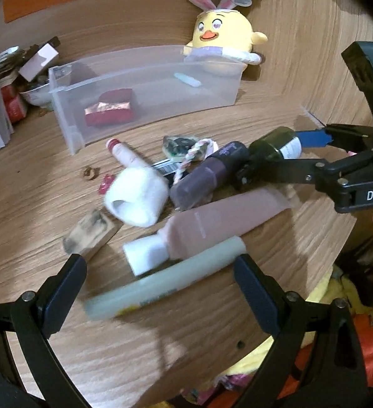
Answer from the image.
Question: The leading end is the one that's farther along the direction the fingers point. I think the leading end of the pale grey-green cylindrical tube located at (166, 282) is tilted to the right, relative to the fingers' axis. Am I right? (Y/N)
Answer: Y

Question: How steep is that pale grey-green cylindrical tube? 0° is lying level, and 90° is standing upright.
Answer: 0°

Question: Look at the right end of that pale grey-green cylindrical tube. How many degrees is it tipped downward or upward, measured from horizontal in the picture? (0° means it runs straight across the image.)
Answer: 25° up

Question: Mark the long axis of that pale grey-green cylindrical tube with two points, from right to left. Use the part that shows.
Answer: (242, 240) and (86, 313)

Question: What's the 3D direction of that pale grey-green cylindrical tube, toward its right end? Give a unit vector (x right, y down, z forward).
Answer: [0.86, -0.36, 0.36]

